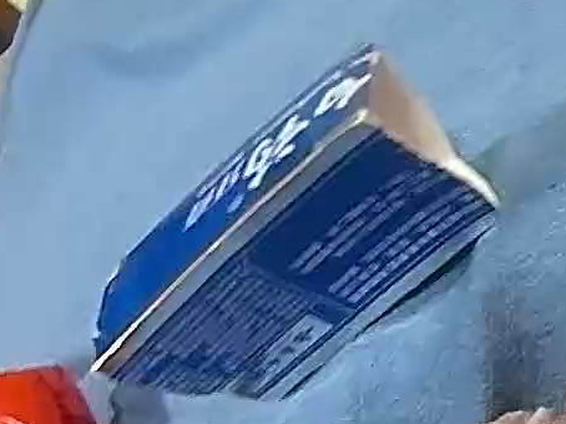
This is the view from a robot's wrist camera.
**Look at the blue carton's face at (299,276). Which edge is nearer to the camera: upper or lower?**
the upper edge

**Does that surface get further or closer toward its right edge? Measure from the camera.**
further

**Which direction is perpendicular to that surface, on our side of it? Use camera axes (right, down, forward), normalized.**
x=0.21, y=0.68, z=-0.70

